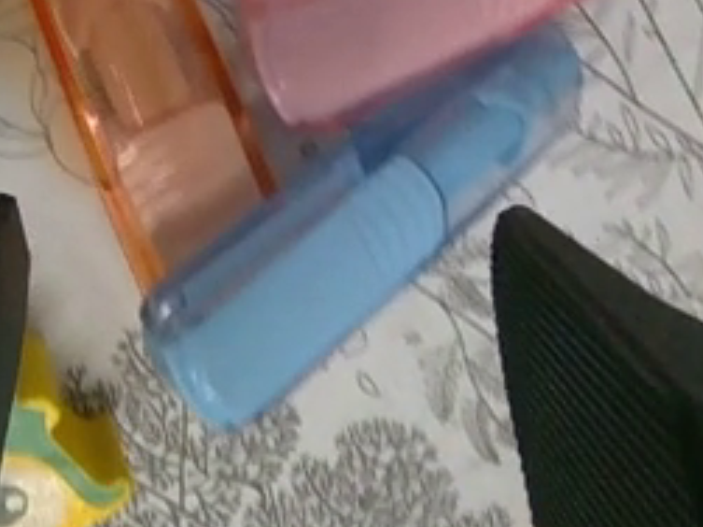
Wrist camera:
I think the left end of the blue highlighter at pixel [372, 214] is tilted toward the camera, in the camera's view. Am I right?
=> yes
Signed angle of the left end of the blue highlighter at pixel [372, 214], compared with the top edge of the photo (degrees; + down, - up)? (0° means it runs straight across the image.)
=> 39
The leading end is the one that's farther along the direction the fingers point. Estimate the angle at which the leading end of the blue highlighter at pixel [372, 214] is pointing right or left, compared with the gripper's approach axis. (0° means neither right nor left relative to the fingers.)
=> 49 degrees right
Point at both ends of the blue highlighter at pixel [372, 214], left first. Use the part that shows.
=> [168, 381] and [574, 47]
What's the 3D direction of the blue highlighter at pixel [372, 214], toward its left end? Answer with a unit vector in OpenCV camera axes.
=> [-0.73, 0.61, -0.31]
